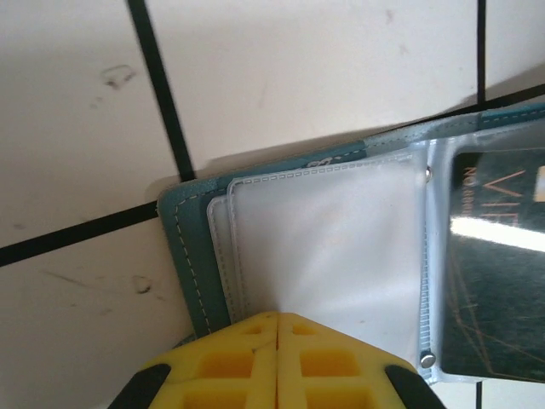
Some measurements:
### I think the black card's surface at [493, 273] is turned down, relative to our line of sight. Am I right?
yes

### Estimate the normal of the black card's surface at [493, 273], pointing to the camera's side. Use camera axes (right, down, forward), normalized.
x=-0.13, y=0.28, z=-0.95

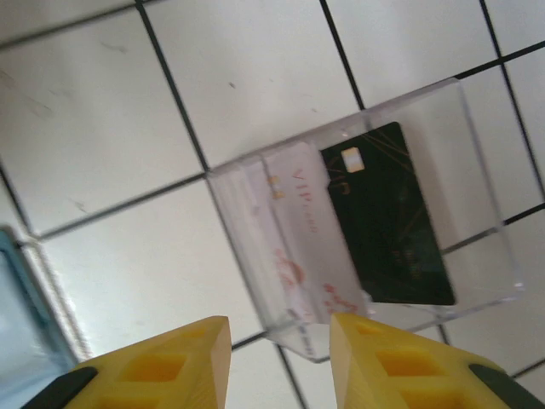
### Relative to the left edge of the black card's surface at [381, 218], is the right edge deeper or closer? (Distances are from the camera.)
closer

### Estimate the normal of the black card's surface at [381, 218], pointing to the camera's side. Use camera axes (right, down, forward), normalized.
x=-0.69, y=0.31, z=-0.65

